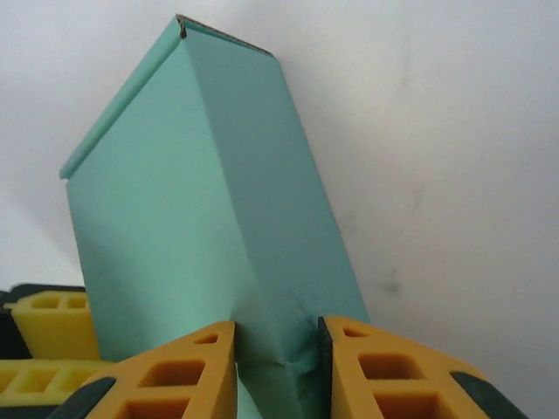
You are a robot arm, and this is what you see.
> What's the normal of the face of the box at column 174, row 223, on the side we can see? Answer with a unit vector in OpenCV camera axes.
(-0.59, 0.11, -0.80)
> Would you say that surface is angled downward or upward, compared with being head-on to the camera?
down
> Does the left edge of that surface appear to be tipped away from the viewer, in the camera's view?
yep
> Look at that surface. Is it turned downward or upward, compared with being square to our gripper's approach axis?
up
